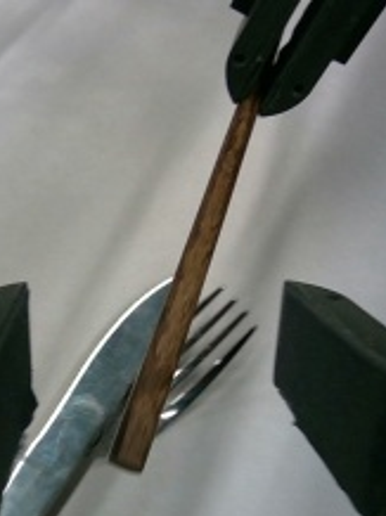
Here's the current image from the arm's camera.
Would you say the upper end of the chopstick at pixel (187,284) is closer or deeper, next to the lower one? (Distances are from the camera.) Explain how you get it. Ends: upper (252,95); lower (123,467)
Axis, lower to upper (right, down, forward): x=0.27, y=-0.80, z=0.53
Result: deeper
